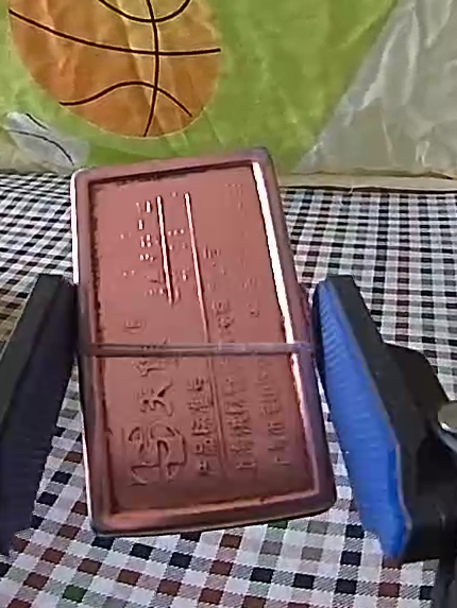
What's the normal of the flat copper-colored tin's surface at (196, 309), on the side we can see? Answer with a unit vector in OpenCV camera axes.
(-0.01, -0.30, -0.95)

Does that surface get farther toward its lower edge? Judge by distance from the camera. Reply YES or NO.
NO

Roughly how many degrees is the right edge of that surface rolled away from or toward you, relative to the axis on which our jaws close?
Toward by 4°.

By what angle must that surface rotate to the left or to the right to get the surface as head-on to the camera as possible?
Turn it right by 3°.

